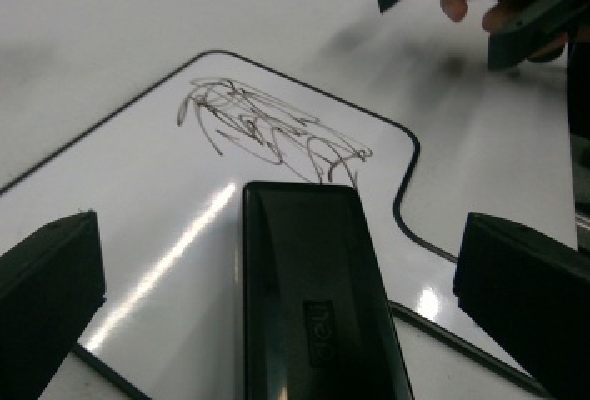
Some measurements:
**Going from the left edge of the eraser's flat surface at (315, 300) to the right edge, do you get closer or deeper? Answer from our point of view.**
Deeper.

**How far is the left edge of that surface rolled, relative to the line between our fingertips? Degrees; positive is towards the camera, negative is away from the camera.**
6

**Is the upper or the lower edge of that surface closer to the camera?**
The lower edge.

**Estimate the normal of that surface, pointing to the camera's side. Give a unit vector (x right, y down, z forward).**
[0.20, -0.63, -0.75]

